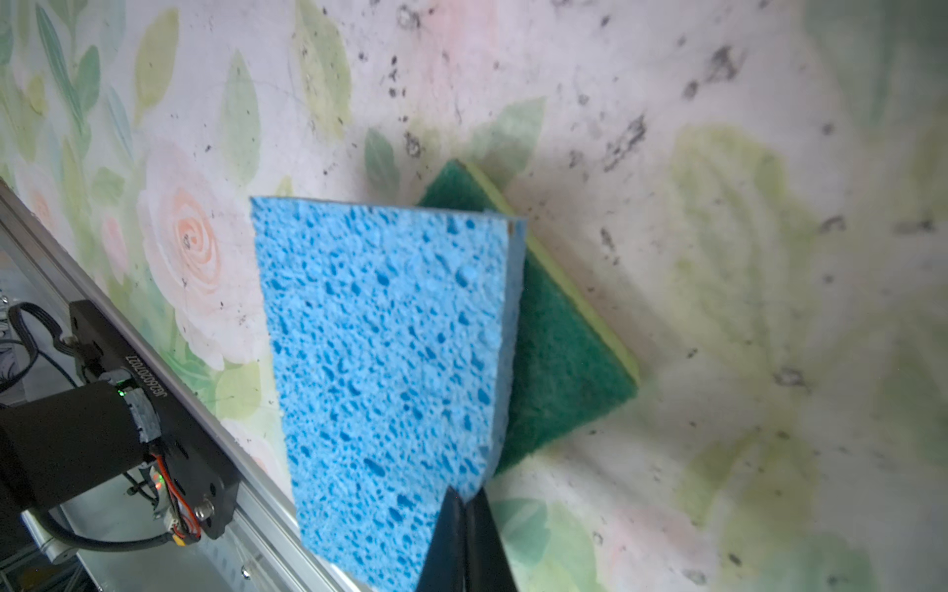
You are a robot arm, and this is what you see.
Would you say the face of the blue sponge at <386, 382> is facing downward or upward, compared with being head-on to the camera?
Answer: Downward.
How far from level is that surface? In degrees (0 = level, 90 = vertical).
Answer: 3°.
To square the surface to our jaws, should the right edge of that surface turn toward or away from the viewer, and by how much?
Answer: Turn it 24° away from the viewer.
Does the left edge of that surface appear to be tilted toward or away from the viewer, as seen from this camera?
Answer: Away from the viewer.
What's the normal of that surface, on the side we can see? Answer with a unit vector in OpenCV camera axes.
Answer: [-0.38, 0.21, -0.90]
